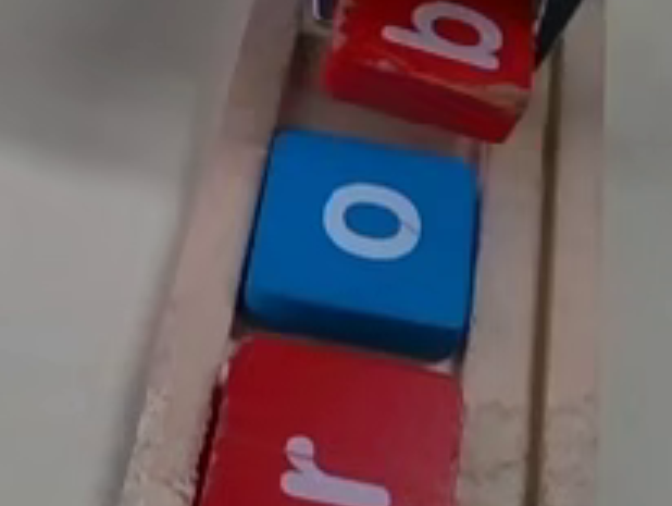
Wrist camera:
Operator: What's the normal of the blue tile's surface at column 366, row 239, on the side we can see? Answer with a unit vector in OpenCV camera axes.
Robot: x=0.11, y=-0.58, z=-0.81
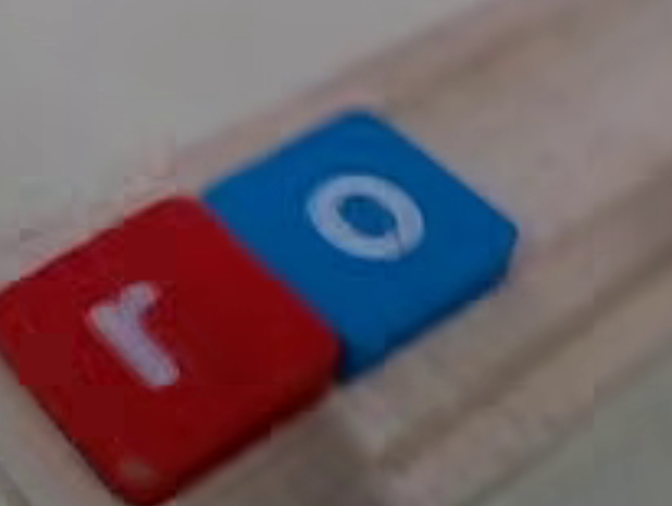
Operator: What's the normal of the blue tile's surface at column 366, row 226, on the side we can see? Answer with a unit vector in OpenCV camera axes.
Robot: x=0.20, y=-0.59, z=-0.78
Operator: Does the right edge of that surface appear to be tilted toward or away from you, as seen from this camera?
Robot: Away from me
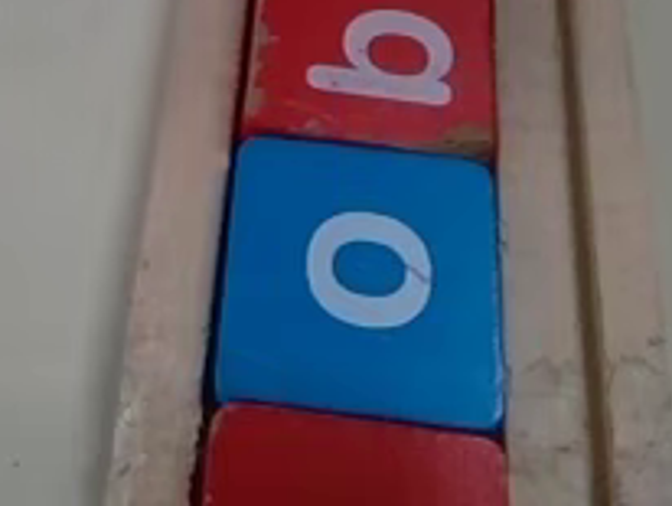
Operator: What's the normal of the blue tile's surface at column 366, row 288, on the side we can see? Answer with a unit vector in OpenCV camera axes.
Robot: x=0.07, y=-0.43, z=-0.90
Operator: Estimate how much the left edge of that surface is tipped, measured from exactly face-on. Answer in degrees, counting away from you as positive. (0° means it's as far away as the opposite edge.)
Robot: -5
